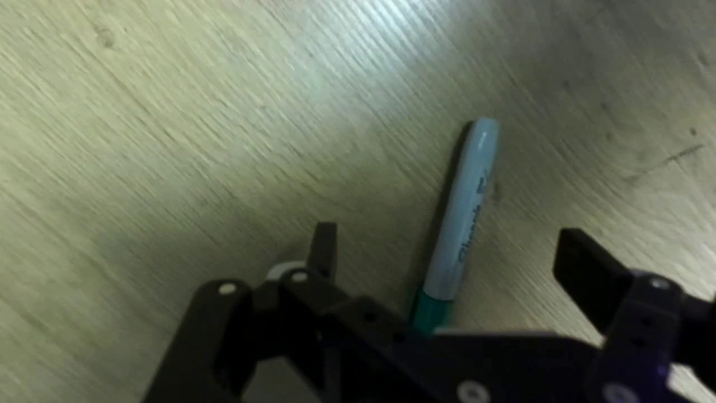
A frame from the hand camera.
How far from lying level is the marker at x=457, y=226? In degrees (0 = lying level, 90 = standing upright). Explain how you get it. Ends: upper x=489, y=118; lower x=425, y=334
Axis, lower to upper (right, down, forward): x=0.23, y=-0.95, z=-0.18
Up: x=0.08, y=0.20, z=-0.98
Result: 0°
